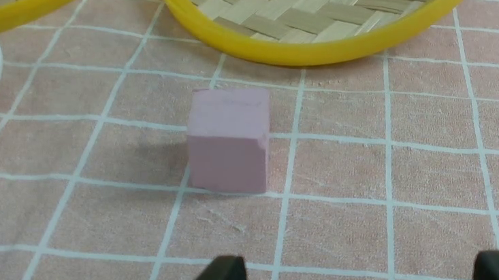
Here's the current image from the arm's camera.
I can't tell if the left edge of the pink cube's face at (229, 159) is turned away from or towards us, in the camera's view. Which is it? away
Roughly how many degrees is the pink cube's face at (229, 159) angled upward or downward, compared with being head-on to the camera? 46 deg down
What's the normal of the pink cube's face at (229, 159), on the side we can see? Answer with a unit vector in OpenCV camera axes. [-0.13, 0.68, -0.72]
